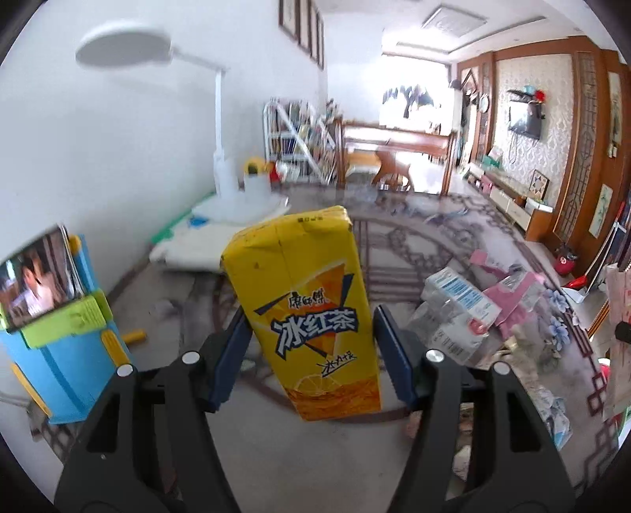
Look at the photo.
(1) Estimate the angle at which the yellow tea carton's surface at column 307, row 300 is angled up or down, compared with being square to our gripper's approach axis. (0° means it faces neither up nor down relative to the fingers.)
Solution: 0°
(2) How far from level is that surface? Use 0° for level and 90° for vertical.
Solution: 72°
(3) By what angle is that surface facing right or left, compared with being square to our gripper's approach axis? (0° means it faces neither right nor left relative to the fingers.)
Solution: right by 3°
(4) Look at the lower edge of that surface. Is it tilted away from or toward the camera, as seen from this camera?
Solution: away
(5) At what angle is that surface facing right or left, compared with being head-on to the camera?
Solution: right by 2°
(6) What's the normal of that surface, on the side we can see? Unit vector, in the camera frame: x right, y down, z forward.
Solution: x=0.07, y=0.31, z=-0.95
